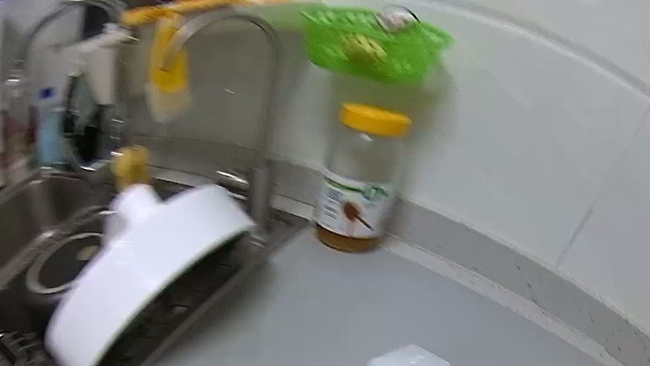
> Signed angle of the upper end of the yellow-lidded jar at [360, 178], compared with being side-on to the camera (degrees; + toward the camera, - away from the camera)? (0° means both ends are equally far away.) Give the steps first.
Ends: upper [376, 106]; lower [346, 251]
Axis, lower to upper (right, down, forward): (0.13, -0.96, -0.26)
Result: 14
